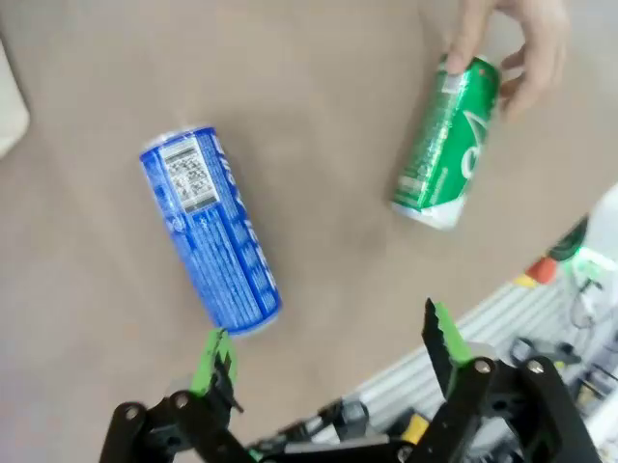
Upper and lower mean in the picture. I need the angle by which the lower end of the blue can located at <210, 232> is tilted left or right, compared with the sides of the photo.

20 degrees right.

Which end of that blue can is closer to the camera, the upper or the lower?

Upper.

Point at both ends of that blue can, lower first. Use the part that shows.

<250, 331> and <175, 131>

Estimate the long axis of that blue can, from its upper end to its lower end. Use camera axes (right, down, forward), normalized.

[0.29, 0.92, 0.26]

